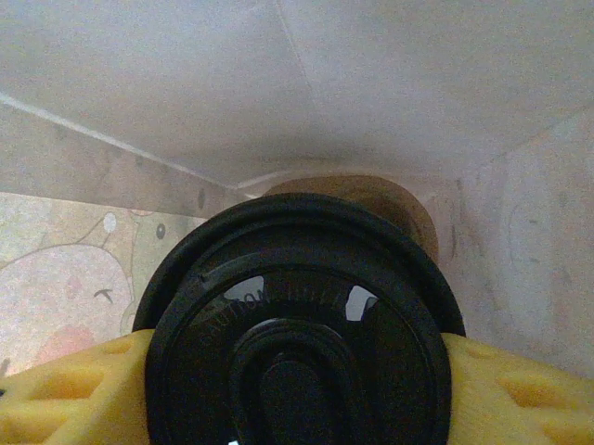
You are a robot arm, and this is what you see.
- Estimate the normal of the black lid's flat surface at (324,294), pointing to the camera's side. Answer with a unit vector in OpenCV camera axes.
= (-0.02, 0.08, -1.00)
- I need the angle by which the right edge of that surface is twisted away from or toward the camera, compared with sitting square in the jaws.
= 1 degree toward
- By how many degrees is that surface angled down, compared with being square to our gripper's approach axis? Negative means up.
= -22
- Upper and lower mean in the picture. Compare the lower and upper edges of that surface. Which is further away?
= lower
